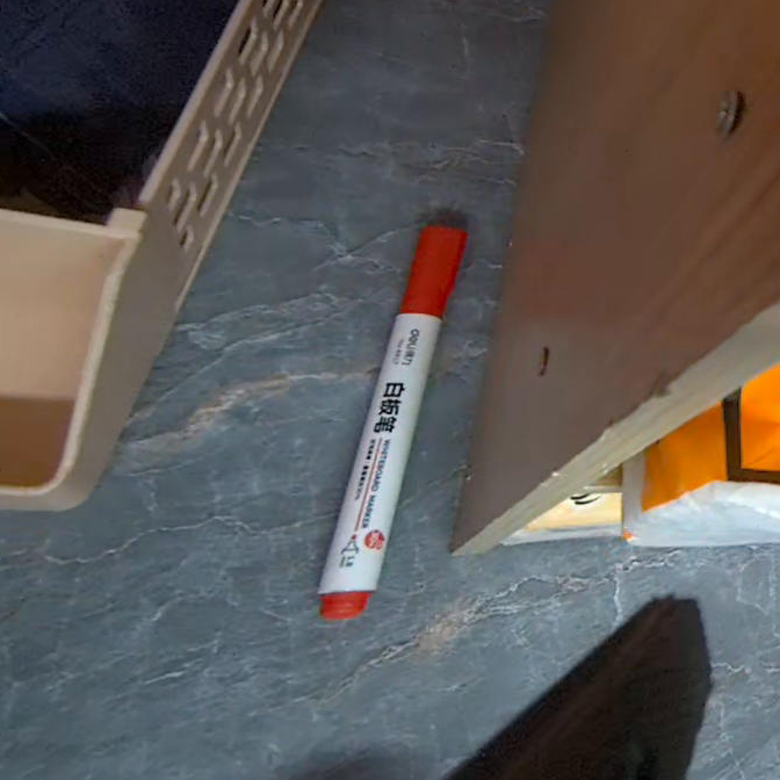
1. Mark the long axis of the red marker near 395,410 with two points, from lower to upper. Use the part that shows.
339,619 and 444,226
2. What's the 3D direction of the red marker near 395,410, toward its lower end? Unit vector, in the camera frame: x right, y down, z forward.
(-0.16, 0.96, -0.21)
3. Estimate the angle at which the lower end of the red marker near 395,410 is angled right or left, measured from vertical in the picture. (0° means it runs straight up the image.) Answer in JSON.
{"direction": "left", "degrees": 15}
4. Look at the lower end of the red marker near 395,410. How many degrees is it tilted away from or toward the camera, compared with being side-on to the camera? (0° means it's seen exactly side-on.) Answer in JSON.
{"direction": "toward", "degrees": 12}
